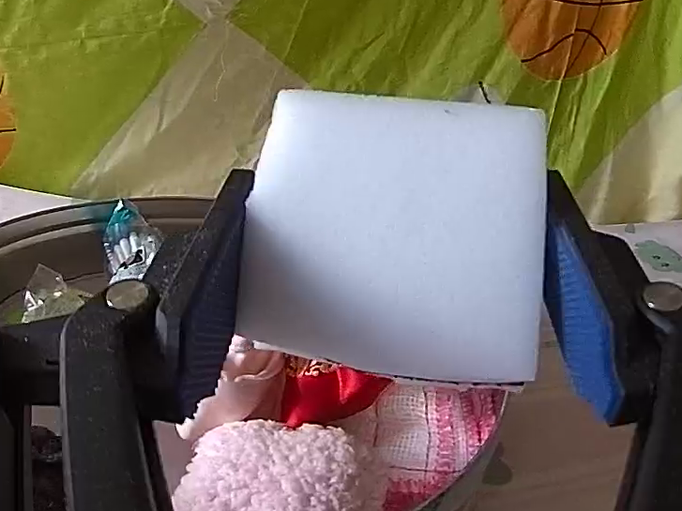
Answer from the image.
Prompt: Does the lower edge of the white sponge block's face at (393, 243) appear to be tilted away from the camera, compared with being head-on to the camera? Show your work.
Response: Normal (right, down, forward): x=-0.18, y=-0.20, z=-0.96
Result: No.

